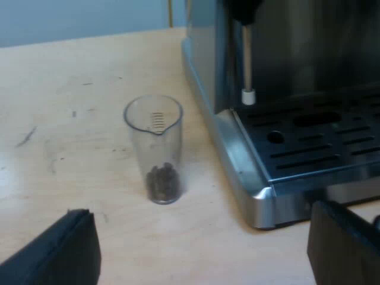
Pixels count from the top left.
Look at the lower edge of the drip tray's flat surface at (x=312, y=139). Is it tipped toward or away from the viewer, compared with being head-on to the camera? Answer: toward
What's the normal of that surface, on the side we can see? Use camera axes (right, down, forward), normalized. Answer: x=-0.01, y=-0.72, z=-0.70
